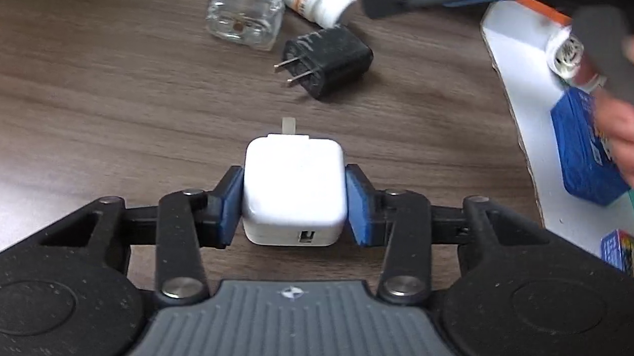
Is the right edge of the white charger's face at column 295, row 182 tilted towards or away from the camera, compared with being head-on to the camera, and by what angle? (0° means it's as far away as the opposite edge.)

2° away

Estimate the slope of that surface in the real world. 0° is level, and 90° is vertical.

12°

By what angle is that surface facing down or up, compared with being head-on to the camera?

30° up

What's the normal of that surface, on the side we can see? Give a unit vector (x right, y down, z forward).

(0.07, -0.51, -0.86)

